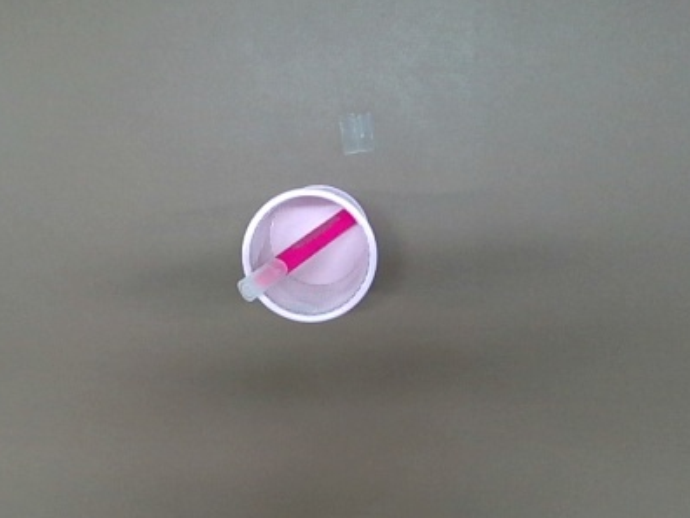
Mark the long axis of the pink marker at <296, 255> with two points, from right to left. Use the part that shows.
<351, 214> and <242, 295>

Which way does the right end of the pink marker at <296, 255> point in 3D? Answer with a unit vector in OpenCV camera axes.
[0.56, -0.45, 0.69]

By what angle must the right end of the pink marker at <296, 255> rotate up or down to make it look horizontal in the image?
turn it down by 36°

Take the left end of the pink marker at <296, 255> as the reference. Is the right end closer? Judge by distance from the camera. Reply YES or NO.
NO

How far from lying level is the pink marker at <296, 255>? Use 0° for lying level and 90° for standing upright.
51°

